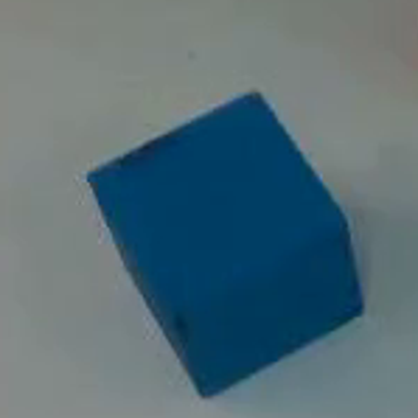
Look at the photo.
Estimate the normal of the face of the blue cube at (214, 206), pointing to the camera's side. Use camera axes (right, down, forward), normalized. (-0.17, -0.53, -0.83)
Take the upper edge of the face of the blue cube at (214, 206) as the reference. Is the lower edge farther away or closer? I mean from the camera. Closer.
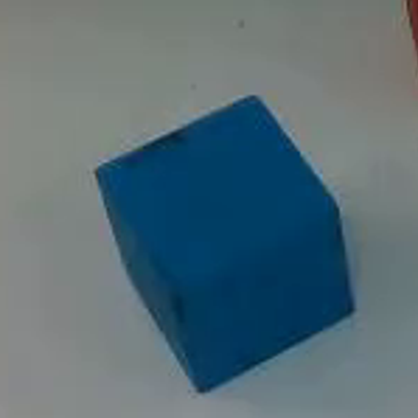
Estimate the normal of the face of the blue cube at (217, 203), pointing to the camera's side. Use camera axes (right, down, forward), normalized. (-0.16, -0.61, -0.78)
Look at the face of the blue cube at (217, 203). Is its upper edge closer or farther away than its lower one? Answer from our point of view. Farther away.
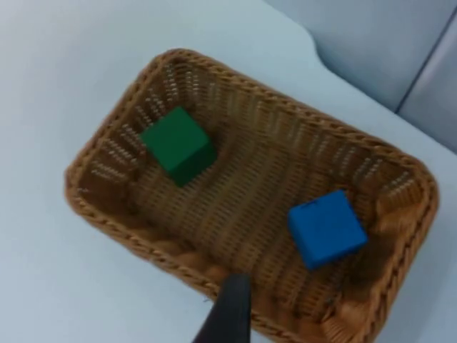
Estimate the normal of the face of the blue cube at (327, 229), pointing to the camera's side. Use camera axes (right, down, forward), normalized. (-0.07, -0.36, -0.93)
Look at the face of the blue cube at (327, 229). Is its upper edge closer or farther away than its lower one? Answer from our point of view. Farther away.
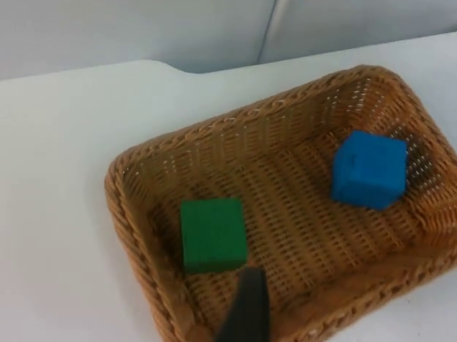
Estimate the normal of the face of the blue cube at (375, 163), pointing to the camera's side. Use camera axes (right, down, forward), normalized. (0.11, -0.40, -0.91)
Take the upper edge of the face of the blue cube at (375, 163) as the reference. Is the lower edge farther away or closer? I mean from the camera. Closer.
